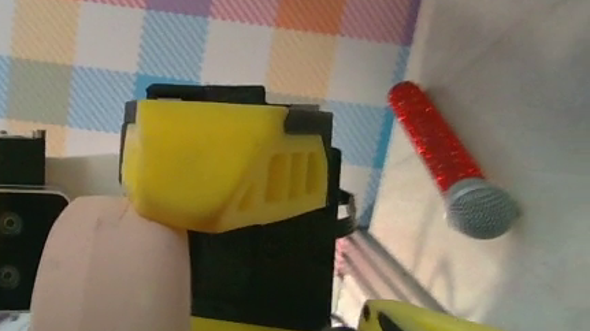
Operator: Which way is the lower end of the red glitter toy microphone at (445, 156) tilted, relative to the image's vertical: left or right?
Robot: right
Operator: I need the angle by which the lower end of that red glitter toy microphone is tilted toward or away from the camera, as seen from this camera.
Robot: 52 degrees toward
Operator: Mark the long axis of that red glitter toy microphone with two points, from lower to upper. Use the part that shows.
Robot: (497, 236) and (397, 84)
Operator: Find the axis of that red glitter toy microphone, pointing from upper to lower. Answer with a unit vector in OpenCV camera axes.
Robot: x=0.12, y=0.57, z=-0.82
